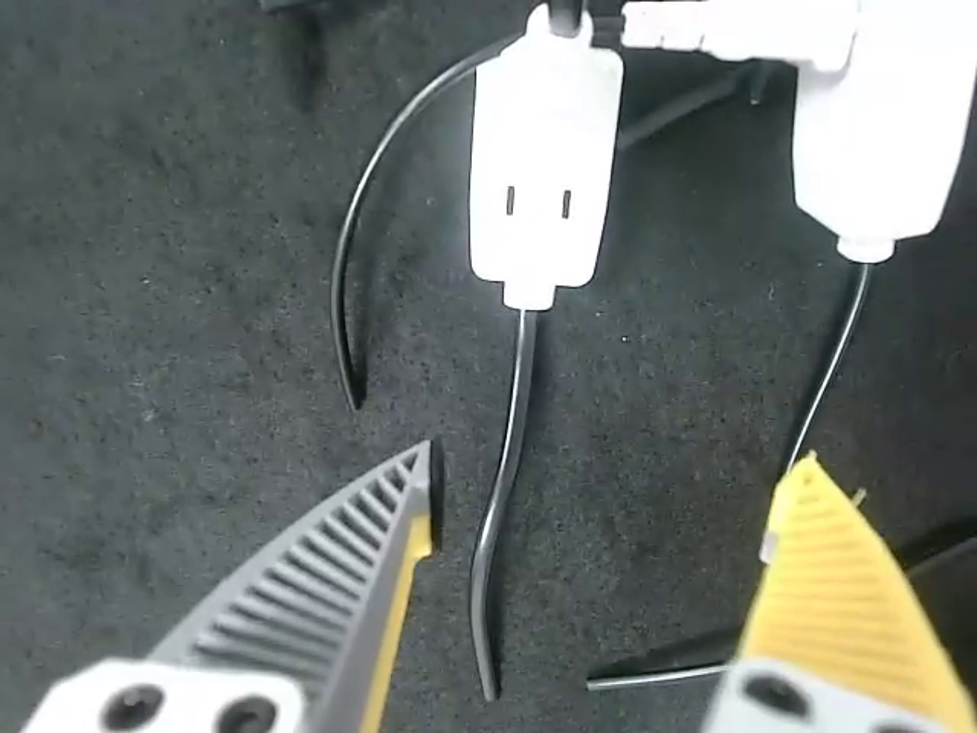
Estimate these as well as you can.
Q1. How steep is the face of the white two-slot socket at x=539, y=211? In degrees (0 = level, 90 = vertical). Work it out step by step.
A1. Normal (right, down, forward): (-0.04, 0.50, -0.86)
Up: (-0.08, 0.33, -0.94)
Result: 11 deg

